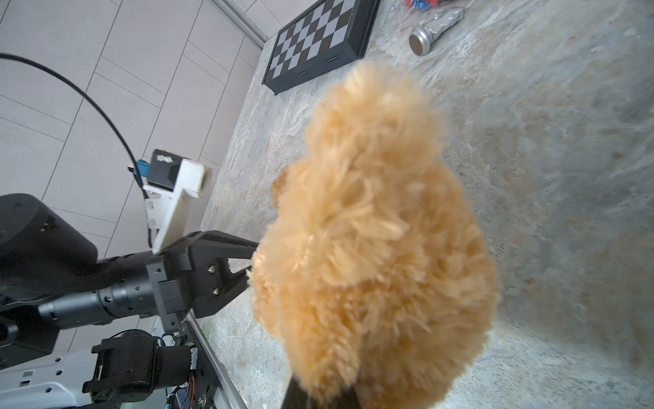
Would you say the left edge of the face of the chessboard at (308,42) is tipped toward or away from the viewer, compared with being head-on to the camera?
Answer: away from the viewer
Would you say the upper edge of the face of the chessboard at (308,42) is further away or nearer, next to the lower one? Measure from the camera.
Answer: further away
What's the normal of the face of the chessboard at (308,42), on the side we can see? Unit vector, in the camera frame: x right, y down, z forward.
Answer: x=-0.64, y=-0.31, z=-0.70
